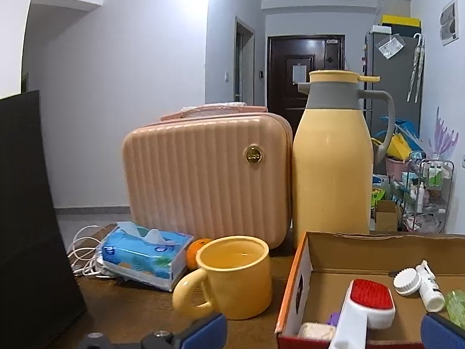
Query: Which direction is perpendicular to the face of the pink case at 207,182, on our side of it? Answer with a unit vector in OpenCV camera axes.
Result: x=-0.28, y=0.21, z=-0.94
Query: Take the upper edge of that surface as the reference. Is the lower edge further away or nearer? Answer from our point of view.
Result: further away
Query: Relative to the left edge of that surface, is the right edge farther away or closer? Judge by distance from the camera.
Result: closer
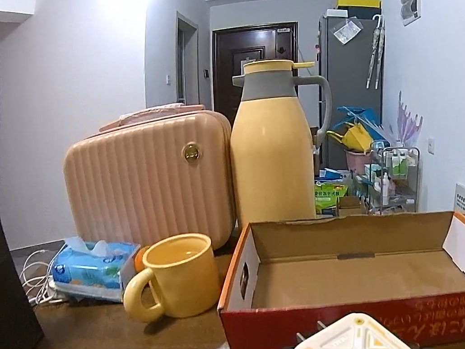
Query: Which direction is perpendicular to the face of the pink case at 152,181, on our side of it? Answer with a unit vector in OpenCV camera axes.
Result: x=-0.12, y=0.20, z=-0.97
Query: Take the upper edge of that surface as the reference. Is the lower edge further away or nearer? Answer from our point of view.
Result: further away
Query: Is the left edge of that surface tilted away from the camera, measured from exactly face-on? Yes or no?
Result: yes
